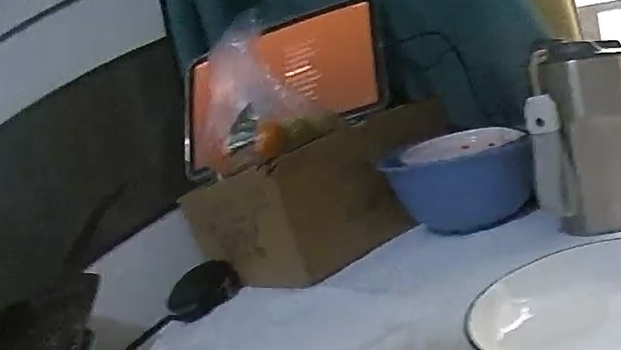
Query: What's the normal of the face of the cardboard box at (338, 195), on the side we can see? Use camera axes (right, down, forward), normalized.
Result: x=0.53, y=-0.10, z=-0.84
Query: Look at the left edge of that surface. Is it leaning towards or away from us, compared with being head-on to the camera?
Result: Towards.
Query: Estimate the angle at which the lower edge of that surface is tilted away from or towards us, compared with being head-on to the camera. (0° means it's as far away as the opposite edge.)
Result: 4 degrees towards.
